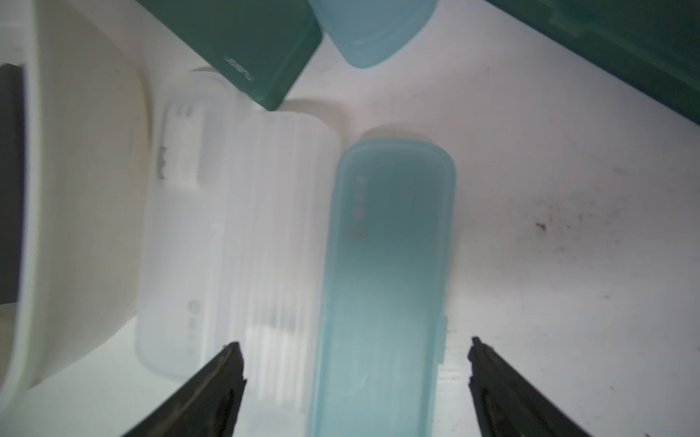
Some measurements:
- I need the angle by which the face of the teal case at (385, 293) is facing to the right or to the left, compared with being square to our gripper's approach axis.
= 13 degrees to the left.
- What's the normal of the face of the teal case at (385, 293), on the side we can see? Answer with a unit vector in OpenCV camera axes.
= (-0.20, -0.02, -0.98)
